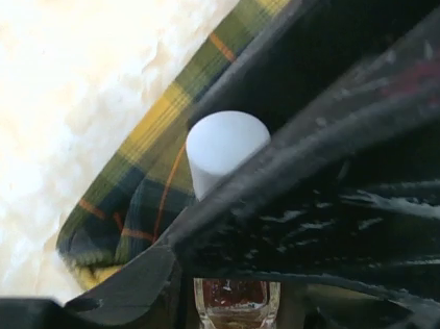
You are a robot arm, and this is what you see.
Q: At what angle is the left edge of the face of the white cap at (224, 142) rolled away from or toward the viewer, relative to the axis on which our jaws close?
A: 3° toward.
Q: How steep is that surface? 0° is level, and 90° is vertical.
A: 22°.
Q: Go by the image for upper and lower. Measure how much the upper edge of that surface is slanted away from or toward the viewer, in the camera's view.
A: 33° away.
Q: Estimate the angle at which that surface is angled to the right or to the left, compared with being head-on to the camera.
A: 2° right.
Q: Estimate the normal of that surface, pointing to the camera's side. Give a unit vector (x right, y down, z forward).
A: [0.02, -0.50, -0.87]
